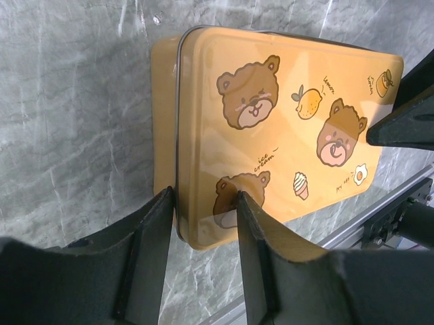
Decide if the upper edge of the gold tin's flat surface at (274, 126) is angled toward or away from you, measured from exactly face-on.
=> Toward me.
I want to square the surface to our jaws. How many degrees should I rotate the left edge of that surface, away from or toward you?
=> Turn it away from me by 34°.
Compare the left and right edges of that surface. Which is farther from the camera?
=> The right edge.
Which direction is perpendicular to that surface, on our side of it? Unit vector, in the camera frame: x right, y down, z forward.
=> [0.55, 0.30, -0.78]
